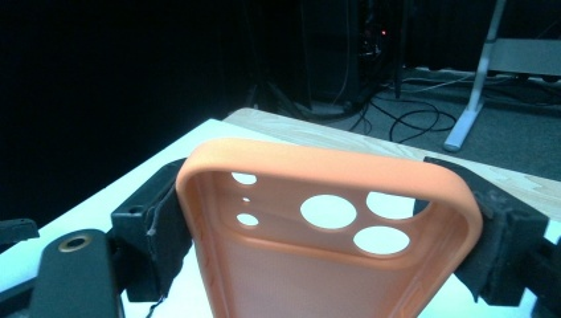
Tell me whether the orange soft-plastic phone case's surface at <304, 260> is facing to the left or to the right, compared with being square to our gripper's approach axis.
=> Left.
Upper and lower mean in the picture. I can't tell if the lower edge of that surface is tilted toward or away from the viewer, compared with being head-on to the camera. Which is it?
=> Away.
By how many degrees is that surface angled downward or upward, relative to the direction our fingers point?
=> Down by 14°.
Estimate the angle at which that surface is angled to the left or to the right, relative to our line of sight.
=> Left by 9°.
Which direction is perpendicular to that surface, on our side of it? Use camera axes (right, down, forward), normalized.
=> (-0.16, 0.52, -0.84)
